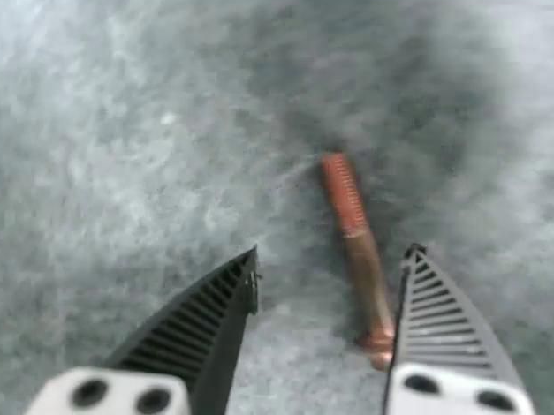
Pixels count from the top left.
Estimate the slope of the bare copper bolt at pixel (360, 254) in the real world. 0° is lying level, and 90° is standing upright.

1°

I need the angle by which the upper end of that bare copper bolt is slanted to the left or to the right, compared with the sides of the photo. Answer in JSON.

{"direction": "left", "degrees": 15}

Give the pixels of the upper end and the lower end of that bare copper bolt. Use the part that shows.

(333, 151) and (390, 368)

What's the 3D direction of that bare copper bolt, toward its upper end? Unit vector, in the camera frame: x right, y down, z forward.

[-0.25, -0.97, -0.01]

